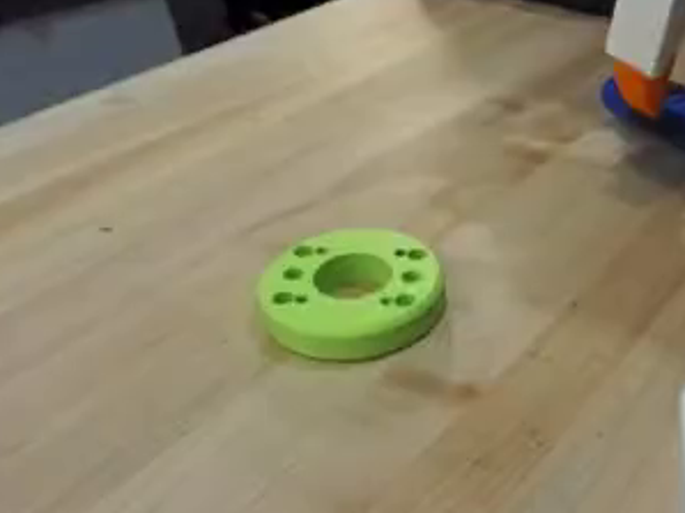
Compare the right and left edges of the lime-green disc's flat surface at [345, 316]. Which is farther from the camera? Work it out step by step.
Normal (right, down, forward): x=-0.14, y=-0.80, z=-0.58
Result: left
